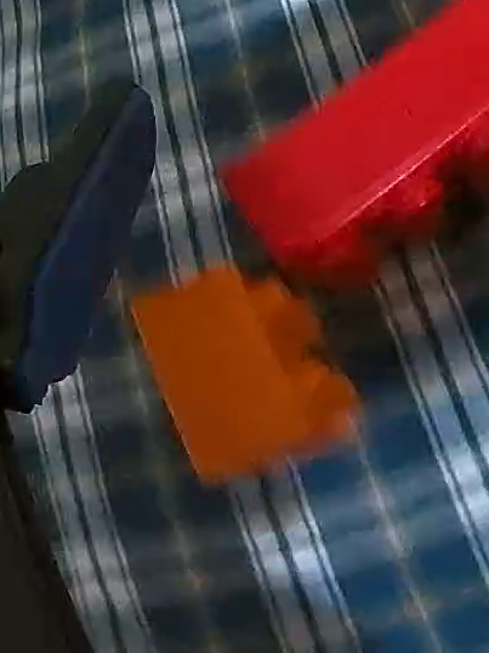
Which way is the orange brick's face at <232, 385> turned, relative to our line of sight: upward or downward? Up
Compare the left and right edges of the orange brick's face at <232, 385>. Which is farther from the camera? Left
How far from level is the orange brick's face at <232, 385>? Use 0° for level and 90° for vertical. 8°
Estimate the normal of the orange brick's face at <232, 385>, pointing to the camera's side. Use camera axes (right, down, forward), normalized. [-0.34, -0.26, -0.90]
